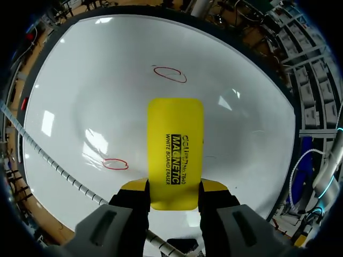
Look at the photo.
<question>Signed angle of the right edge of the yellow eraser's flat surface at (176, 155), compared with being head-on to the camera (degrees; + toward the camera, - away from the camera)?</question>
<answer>-4</answer>
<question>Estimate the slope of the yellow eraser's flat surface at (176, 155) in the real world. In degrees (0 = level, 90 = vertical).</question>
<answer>7°</answer>
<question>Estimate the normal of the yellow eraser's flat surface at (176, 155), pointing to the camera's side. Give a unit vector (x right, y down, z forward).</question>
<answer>(0.03, -0.03, -1.00)</answer>
